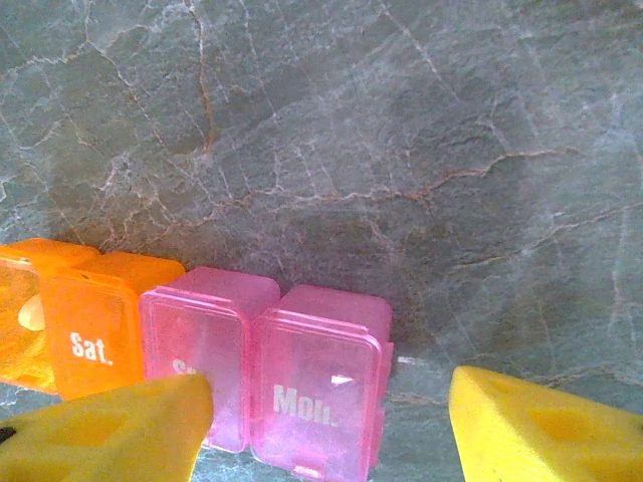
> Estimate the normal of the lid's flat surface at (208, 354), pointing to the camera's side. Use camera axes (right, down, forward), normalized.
(-0.27, 0.27, -0.92)
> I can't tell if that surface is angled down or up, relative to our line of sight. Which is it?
Down.
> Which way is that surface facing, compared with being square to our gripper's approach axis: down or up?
Up.
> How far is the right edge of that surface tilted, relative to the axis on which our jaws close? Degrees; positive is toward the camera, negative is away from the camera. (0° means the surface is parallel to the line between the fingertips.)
15
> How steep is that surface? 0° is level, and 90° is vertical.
2 degrees.
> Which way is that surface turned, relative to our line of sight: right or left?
Left.
